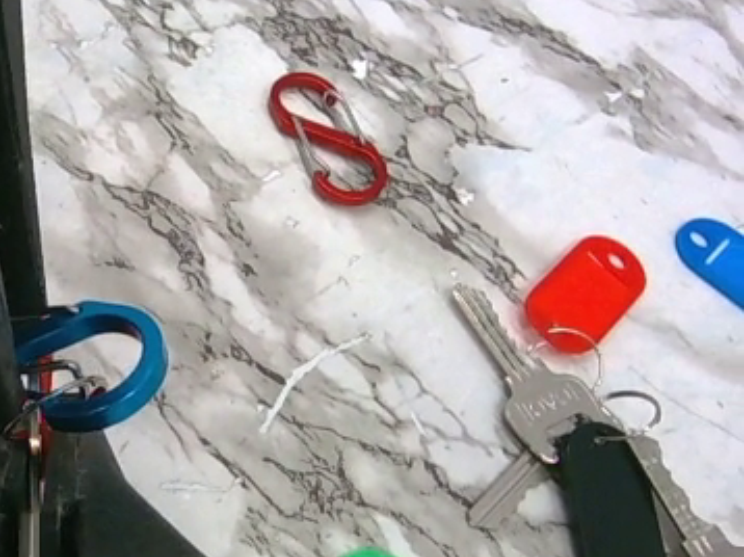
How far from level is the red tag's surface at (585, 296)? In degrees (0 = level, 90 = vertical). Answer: 6°
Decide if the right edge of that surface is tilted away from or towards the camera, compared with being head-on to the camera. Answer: Away from the camera
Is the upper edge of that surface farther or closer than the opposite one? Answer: Farther
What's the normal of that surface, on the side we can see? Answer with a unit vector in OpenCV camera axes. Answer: (0.42, -0.54, -0.73)
